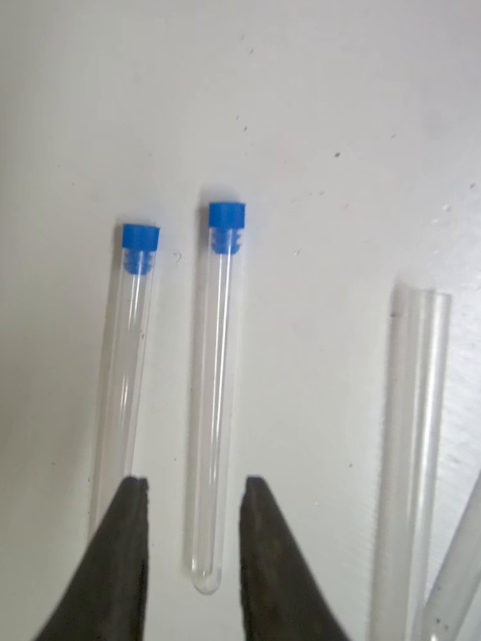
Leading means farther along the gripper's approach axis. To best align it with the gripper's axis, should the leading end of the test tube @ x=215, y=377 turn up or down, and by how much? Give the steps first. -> Ends: upper x=226, y=201; lower x=203, y=593
Axis, lower to upper (right, down, forward): (0.07, -0.98, -0.16)
Fingers: (-0.09, -0.57, 0.82)
Result: Turn it 65° down.
